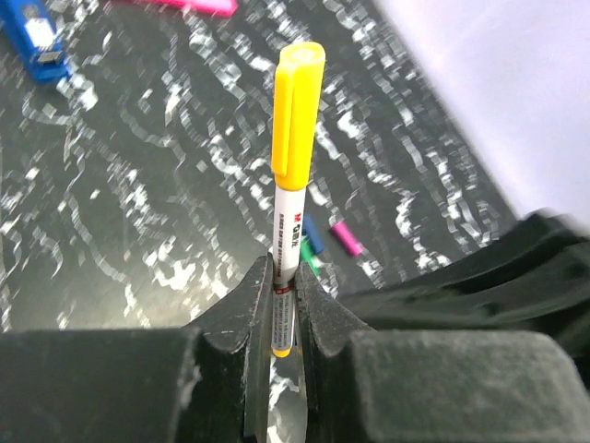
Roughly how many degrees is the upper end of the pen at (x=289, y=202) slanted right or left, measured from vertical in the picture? Right by 4 degrees.
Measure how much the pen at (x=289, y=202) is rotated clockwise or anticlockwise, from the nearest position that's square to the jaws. Clockwise by 3 degrees.
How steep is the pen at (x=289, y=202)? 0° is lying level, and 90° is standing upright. 57 degrees.
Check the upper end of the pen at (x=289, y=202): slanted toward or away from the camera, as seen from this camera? Toward.
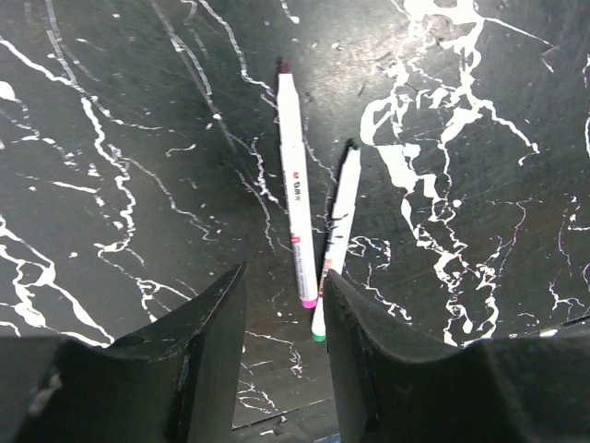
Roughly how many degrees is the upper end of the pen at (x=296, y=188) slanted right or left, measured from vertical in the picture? Left by 6 degrees.
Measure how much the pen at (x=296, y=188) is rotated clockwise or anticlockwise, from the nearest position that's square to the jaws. Anticlockwise by 6 degrees.
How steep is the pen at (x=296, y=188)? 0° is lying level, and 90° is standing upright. 3 degrees.
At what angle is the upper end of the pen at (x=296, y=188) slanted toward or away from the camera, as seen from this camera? Toward by 32 degrees.
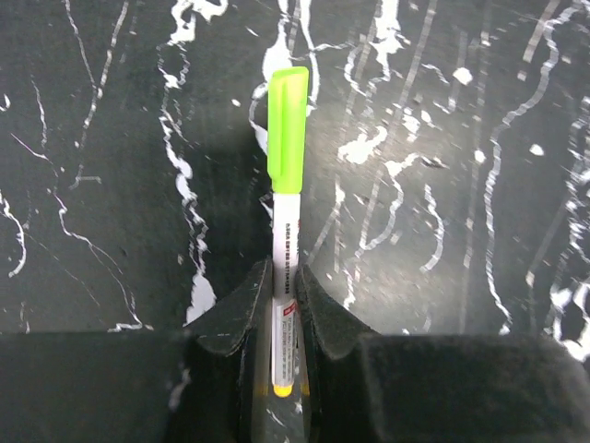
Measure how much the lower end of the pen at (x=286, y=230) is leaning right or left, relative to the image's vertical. Left by 1 degree.
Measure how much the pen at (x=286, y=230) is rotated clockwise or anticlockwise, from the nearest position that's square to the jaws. Clockwise by 1 degree.
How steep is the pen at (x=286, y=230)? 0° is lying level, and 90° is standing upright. 17 degrees.
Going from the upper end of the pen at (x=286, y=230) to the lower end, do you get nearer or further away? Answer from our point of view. Further away.
